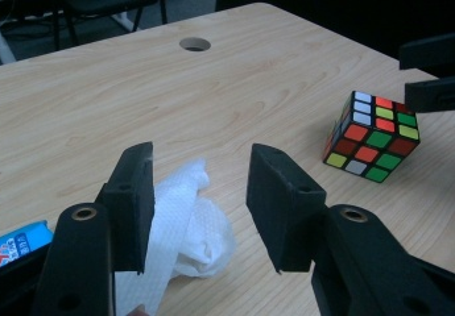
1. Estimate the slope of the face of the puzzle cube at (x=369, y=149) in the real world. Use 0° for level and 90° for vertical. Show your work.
Normal (right, down, forward): x=-0.31, y=0.66, z=-0.69
Up: x=0.18, y=-0.67, z=-0.72
Result: 90 degrees
